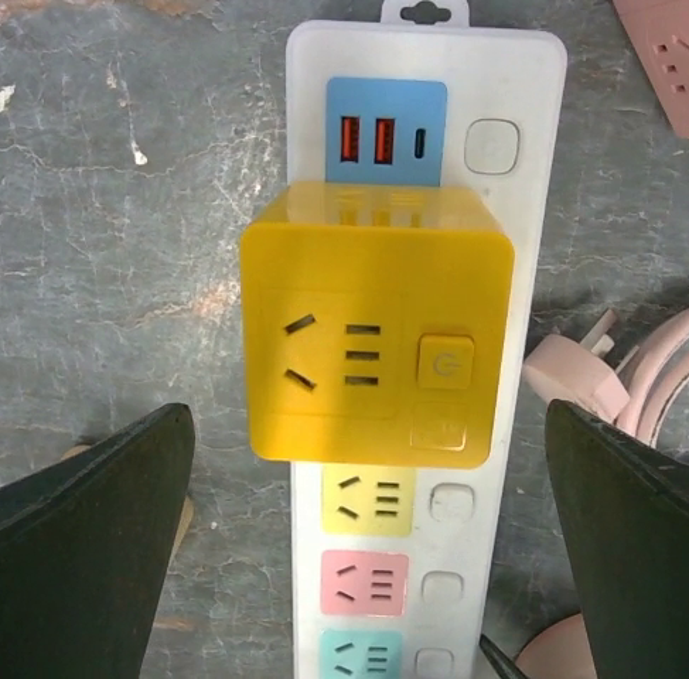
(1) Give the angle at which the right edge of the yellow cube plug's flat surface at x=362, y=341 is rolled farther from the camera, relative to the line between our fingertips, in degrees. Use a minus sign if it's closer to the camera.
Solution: -2
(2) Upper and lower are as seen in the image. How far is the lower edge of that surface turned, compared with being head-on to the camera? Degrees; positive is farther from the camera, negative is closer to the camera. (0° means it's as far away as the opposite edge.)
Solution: 22
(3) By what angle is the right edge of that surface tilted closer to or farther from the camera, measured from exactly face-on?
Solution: Closer by 3°.
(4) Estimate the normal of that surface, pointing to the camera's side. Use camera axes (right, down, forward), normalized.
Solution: (-0.08, 0.38, -0.92)
